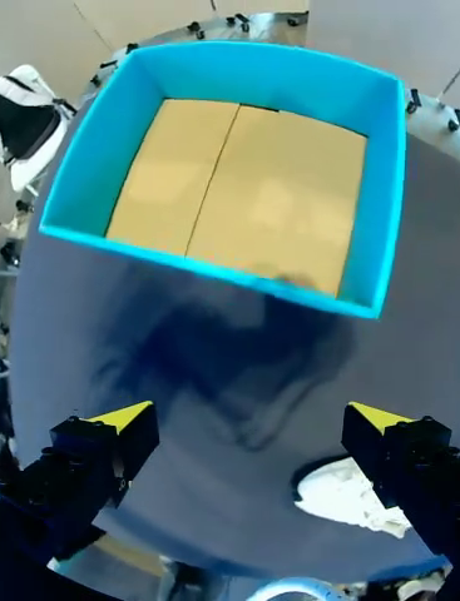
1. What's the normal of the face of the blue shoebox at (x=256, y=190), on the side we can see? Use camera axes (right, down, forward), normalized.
(-0.15, 0.01, -0.99)
